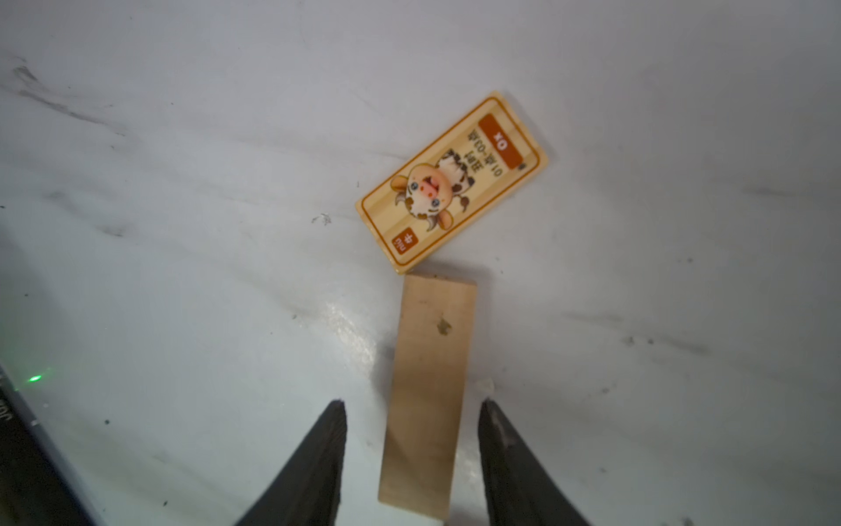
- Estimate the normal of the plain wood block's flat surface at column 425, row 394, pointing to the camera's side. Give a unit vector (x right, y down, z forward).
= [-0.13, 0.05, -0.99]
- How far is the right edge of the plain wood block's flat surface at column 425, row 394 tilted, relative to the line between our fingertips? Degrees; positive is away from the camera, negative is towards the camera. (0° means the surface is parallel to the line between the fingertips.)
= -10
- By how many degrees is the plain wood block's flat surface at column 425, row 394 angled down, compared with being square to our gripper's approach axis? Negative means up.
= -26
